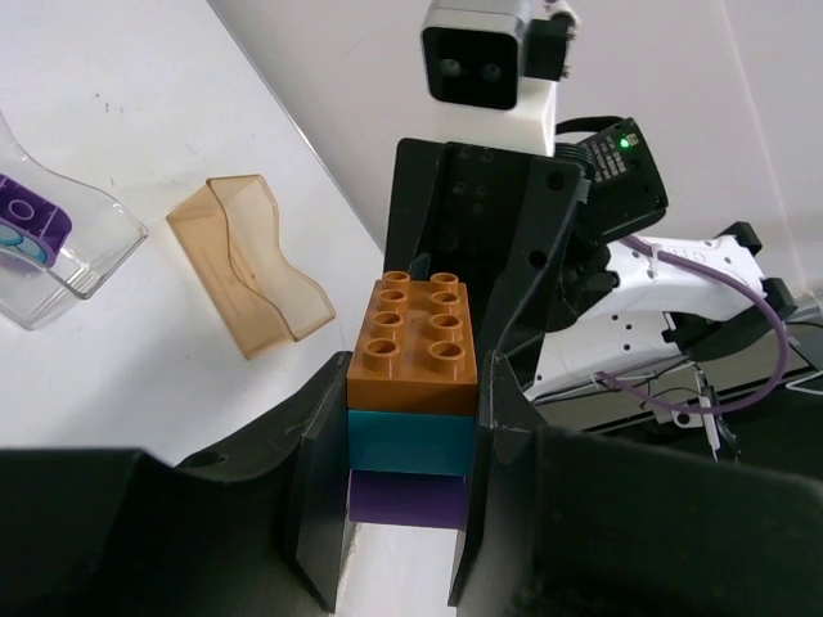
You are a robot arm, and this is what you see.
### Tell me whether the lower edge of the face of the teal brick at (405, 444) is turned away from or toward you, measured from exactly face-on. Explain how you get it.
Normal (right, down, forward): [0.01, 0.38, -0.92]
Result: Away

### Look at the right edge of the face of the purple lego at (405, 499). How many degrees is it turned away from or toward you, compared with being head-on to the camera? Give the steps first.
Normal (right, down, forward): [0.06, 0.23, -0.97]
Result: Away by 3°

